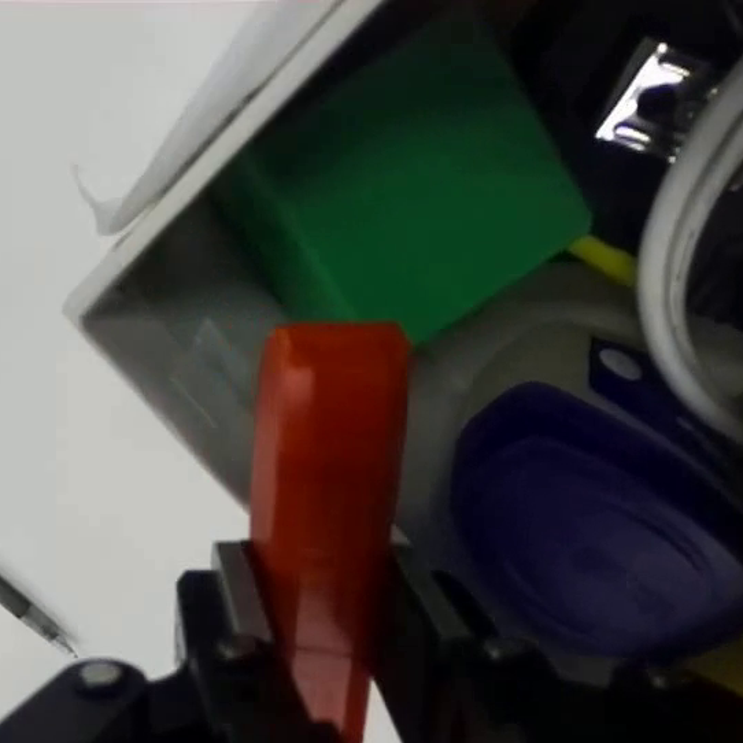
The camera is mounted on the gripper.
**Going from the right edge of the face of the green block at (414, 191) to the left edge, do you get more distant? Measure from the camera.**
No

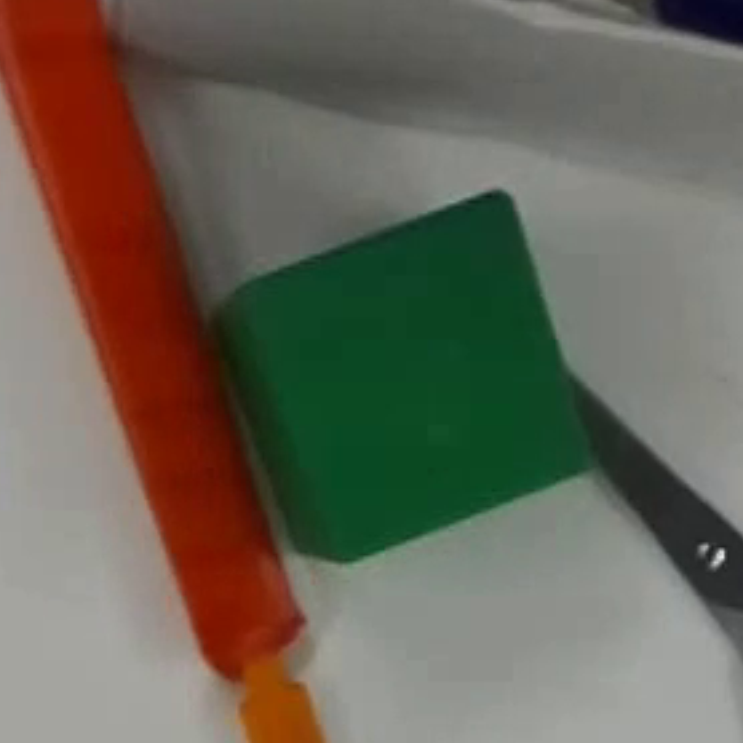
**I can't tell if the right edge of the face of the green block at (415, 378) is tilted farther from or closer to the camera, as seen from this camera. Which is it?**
Farther

